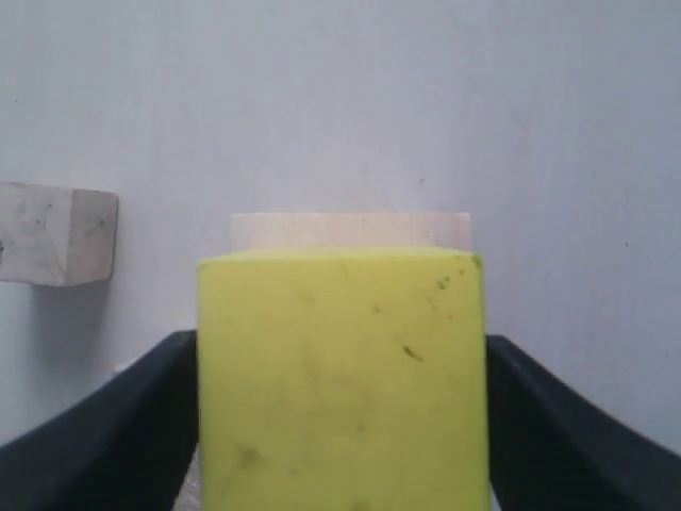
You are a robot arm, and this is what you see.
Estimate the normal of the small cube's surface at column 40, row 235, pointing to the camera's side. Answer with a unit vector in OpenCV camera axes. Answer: x=-0.02, y=0.05, z=-1.00
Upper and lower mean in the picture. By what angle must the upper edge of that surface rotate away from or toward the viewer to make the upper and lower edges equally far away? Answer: turn it 1 degree away from the viewer
